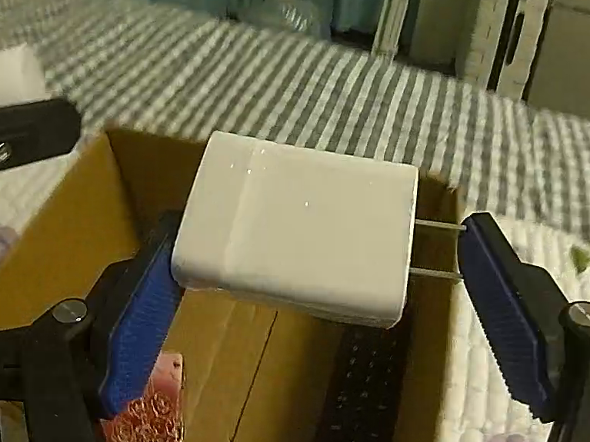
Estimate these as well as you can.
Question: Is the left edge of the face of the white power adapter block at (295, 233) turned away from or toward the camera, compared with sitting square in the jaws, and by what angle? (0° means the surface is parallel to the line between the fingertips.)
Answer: 5° toward the camera

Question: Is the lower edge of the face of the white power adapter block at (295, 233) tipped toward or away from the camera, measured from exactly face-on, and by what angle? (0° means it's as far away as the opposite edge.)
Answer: 17° toward the camera

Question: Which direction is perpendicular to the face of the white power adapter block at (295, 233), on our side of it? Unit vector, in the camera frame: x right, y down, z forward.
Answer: [0.03, -0.32, -0.95]

